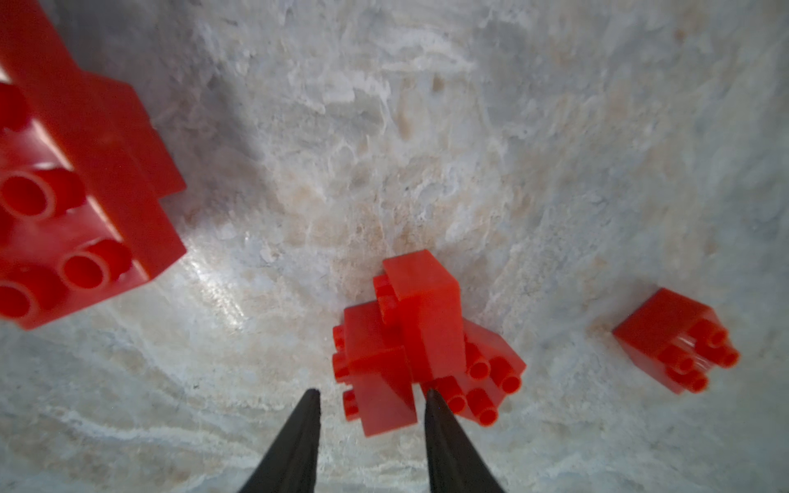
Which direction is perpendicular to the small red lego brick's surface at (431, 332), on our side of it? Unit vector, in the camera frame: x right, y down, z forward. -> x=0.16, y=0.34, z=-0.93
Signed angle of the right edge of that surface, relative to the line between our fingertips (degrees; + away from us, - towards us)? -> 6
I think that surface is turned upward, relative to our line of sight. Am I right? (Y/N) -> N
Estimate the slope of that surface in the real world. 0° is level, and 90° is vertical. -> 3°
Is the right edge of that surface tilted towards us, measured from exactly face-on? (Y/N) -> N
